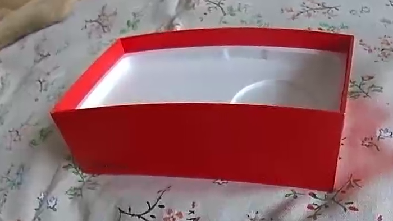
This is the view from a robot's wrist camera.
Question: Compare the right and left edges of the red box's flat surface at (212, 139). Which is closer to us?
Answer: right

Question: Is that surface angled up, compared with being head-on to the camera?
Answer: no

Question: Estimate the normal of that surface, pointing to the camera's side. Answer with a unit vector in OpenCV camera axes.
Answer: (-0.34, 0.58, -0.74)

